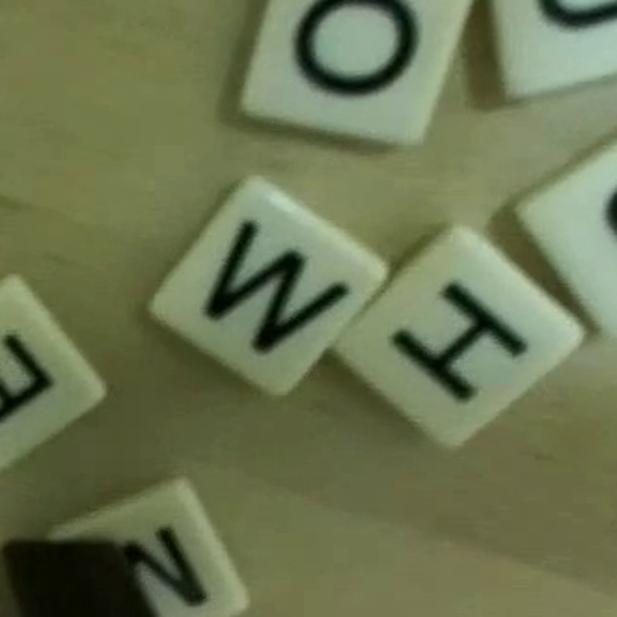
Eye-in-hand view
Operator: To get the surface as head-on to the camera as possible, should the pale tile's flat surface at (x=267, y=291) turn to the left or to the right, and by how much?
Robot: turn it left by 3 degrees
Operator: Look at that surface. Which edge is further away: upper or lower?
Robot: lower
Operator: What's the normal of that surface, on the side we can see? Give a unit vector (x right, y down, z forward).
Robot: (0.07, 0.28, -0.96)
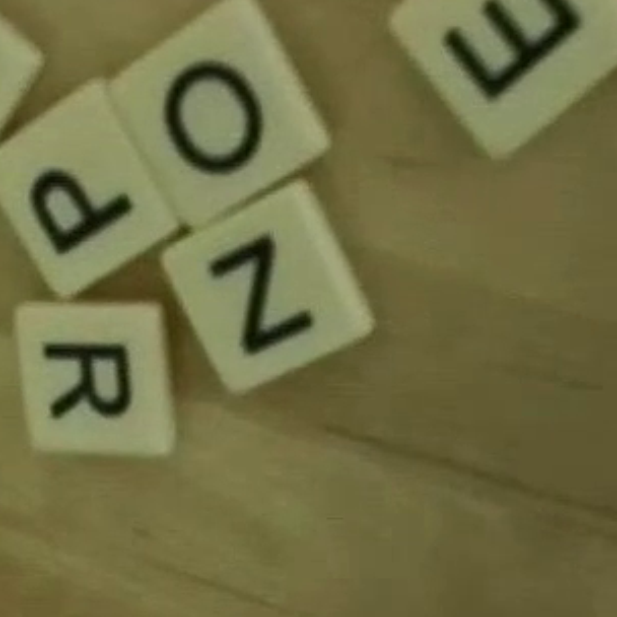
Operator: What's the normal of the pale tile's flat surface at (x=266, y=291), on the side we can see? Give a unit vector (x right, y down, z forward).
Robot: (-0.27, 0.24, -0.93)
